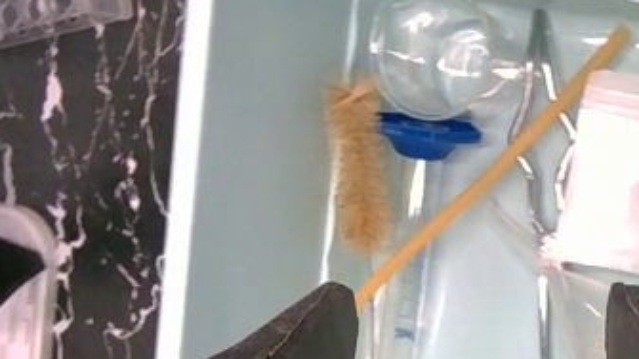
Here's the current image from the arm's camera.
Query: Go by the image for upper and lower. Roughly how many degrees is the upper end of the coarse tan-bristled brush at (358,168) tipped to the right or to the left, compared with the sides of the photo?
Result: Left by 7°.
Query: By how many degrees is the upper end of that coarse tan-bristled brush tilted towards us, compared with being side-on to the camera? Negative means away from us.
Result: 20
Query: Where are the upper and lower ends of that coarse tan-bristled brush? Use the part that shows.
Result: (347,80) and (369,255)
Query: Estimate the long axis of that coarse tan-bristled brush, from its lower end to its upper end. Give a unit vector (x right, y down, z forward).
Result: (-0.13, -0.93, -0.35)
